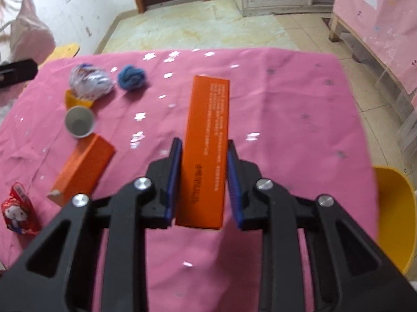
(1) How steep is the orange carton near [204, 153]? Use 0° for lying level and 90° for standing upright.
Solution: 9 degrees.
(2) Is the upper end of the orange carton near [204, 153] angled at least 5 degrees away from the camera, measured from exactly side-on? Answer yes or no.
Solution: Yes.
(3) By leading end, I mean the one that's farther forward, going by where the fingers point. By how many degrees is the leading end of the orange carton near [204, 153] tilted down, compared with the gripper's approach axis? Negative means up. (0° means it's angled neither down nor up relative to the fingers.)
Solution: -43
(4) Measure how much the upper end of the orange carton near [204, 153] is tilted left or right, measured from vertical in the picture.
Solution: Right by 4 degrees.
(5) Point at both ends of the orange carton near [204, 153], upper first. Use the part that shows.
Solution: [210, 76] and [199, 228]
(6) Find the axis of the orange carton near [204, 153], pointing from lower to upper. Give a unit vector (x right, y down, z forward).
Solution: (0.06, -0.96, 0.28)
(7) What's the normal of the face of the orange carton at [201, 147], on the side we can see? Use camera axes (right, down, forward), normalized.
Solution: (0.11, -0.26, -0.96)
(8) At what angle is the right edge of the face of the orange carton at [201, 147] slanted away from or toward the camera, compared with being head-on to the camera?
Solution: Away by 5 degrees.
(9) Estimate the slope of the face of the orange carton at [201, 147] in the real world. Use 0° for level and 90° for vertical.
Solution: 16 degrees.
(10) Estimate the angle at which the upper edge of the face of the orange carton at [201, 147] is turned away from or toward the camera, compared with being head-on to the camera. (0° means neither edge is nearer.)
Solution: Away by 18 degrees.
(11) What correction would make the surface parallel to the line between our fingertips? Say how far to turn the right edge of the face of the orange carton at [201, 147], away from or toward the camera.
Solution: Turn it toward the camera by 4 degrees.
